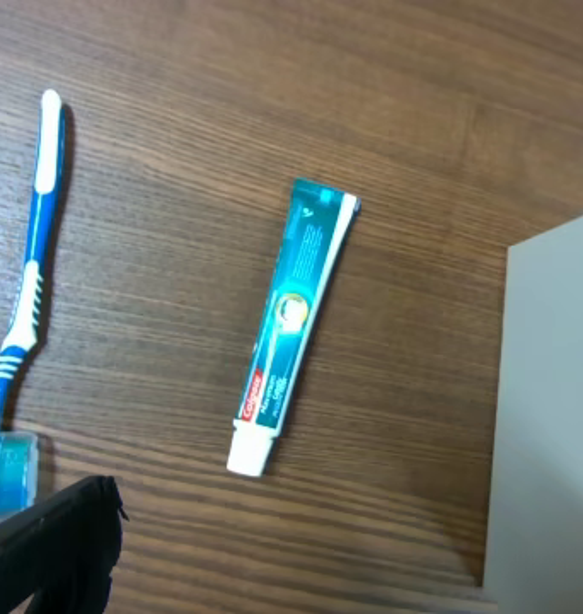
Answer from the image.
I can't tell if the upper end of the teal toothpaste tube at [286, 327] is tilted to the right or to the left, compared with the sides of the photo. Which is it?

right

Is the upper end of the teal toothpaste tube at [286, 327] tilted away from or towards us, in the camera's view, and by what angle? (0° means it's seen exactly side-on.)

12° away

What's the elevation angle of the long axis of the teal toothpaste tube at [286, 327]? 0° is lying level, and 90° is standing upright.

5°

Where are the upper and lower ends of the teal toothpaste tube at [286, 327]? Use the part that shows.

[328, 186] and [242, 474]

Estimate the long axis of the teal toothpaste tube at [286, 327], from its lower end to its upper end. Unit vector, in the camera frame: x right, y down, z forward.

(0.27, -0.93, 0.24)

